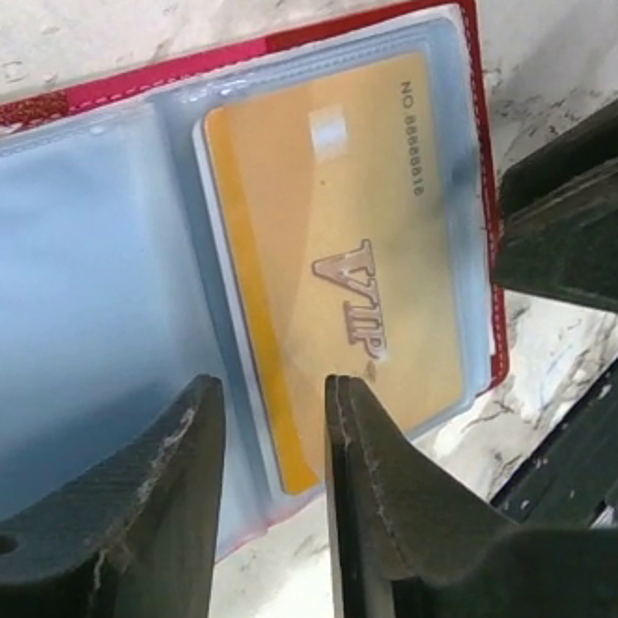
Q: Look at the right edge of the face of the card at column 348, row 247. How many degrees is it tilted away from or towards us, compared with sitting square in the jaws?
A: Away by 36°
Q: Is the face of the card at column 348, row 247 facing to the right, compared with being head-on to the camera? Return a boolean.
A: True
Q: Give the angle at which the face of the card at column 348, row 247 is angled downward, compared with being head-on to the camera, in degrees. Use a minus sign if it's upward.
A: 9
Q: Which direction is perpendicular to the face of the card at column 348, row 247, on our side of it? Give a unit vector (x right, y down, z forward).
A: [0.59, 0.18, -0.79]
